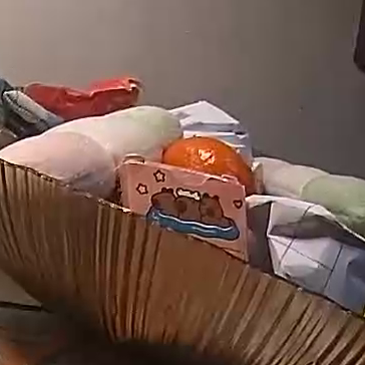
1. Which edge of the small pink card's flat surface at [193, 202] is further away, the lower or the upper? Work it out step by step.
Normal (right, down, forward): x=0.38, y=-0.32, z=-0.87
Result: The upper edge.
